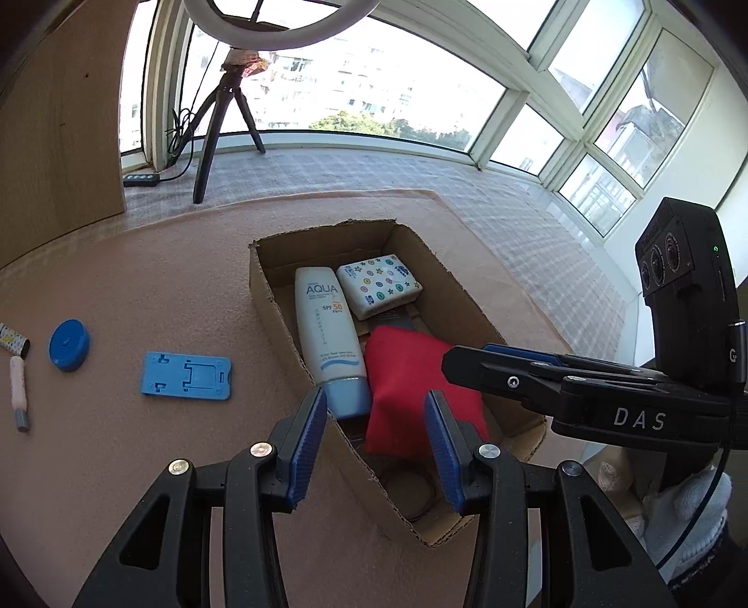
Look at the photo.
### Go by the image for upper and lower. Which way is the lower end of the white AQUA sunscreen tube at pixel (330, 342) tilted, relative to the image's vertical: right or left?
Right.

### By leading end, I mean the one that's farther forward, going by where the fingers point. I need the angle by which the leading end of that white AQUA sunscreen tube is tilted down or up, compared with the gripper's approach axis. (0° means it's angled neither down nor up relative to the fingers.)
Up by 46°.

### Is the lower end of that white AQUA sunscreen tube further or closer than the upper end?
Closer.

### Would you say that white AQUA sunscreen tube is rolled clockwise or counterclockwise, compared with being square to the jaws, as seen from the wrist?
Counterclockwise.

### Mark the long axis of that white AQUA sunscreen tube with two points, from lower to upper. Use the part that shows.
(353, 419) and (310, 265)

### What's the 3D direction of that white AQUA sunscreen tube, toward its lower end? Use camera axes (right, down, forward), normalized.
[0.31, 0.81, -0.49]

